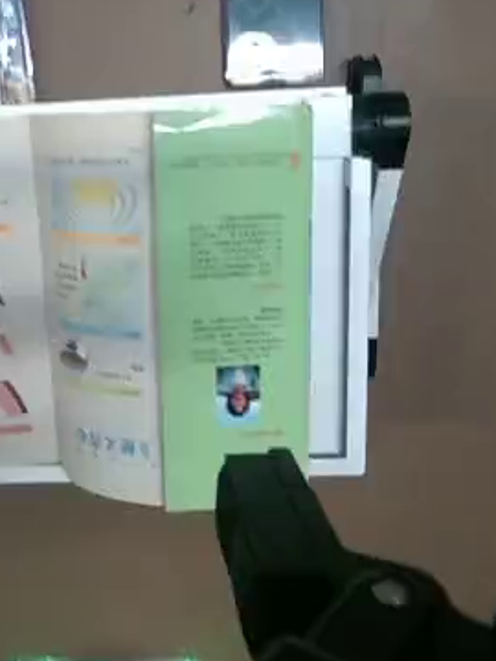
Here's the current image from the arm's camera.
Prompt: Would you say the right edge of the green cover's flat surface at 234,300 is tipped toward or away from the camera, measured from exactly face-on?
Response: away from the camera

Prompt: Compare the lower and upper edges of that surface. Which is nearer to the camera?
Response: the upper edge

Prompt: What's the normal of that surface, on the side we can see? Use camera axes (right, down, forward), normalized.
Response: [0.25, 0.30, -0.92]

